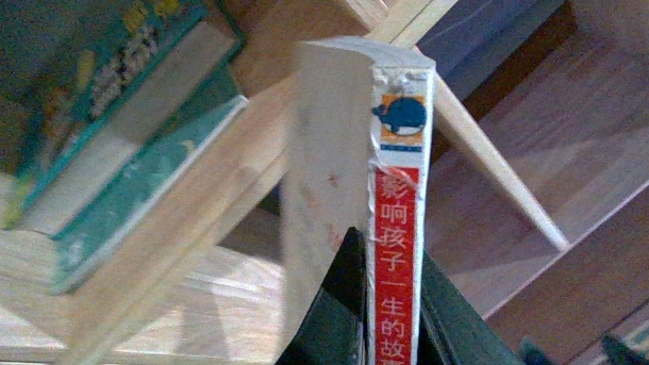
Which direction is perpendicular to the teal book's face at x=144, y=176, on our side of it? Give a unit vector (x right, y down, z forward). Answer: x=-0.58, y=-0.37, z=-0.73
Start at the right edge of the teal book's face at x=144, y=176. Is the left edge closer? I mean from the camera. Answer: no
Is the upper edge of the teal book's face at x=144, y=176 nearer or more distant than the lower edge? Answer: more distant
